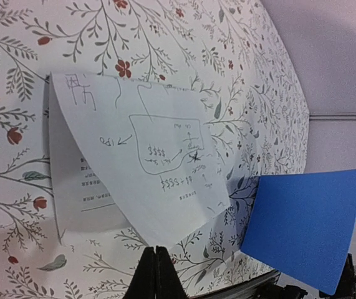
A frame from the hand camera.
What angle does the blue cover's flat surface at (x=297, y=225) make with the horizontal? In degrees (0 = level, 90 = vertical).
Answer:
61°
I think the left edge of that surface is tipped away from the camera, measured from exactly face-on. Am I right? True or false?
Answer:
True
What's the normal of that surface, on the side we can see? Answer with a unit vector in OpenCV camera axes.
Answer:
x=-0.91, y=-0.31, z=-0.27
